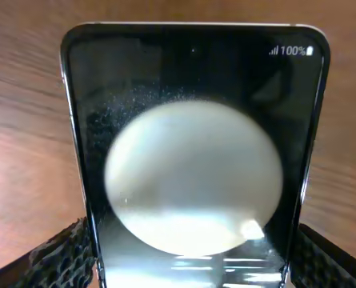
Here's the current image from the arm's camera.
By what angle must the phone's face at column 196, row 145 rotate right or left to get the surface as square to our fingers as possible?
0 deg.

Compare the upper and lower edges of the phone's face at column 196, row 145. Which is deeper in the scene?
The lower edge.

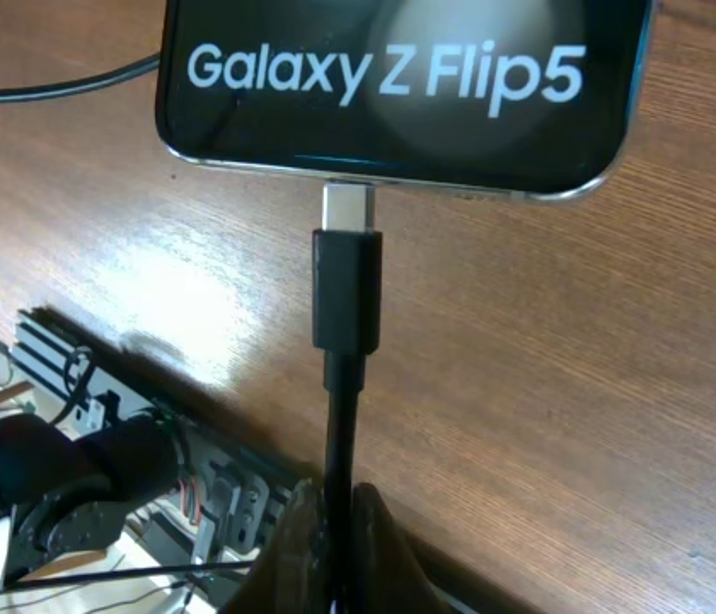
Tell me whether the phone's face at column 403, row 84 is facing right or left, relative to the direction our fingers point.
Left.

